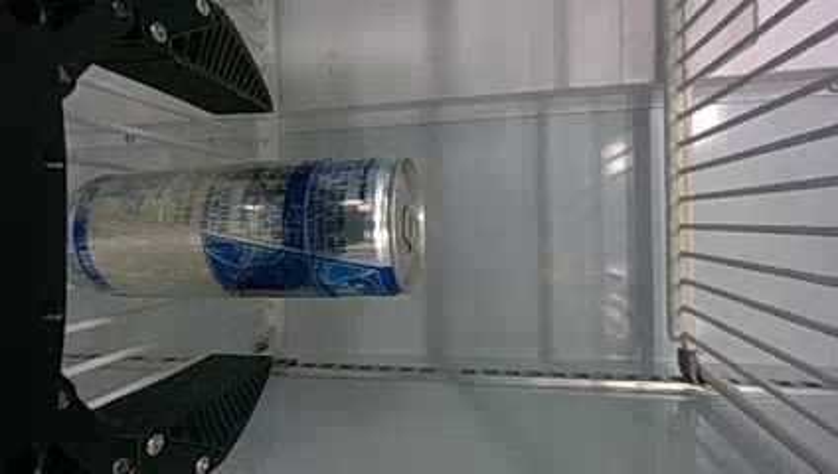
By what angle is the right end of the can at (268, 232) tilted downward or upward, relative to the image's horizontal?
upward by 2 deg

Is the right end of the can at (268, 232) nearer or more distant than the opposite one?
nearer

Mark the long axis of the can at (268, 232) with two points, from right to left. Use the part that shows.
(424, 228) and (67, 238)

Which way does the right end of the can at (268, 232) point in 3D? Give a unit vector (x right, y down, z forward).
x=0.98, y=-0.02, z=-0.18

